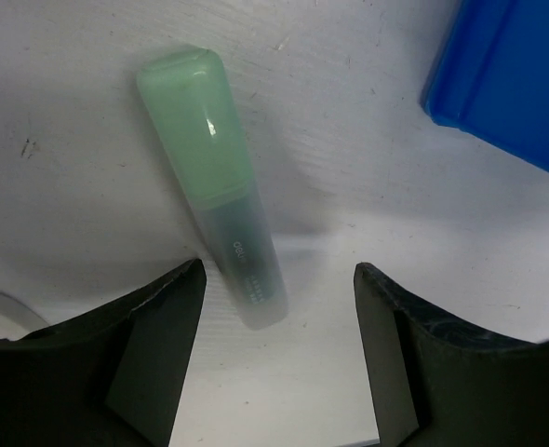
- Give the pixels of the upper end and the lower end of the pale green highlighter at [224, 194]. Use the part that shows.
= [171, 50] and [272, 323]
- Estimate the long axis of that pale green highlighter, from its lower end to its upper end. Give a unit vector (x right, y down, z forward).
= (-0.20, -0.72, -0.66)
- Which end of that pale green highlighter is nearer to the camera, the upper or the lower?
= the upper end
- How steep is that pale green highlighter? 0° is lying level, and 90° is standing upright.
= 5°
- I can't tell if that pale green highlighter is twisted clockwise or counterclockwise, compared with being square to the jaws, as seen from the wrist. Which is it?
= counterclockwise
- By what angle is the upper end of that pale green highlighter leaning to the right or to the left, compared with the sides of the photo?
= 20° to the left
